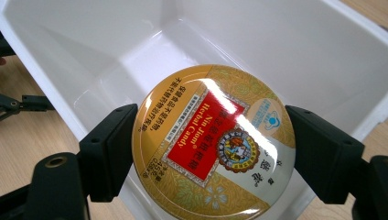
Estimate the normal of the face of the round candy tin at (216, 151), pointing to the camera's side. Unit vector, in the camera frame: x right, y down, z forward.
(-0.02, -0.23, -0.97)
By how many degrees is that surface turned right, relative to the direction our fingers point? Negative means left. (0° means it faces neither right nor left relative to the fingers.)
-2
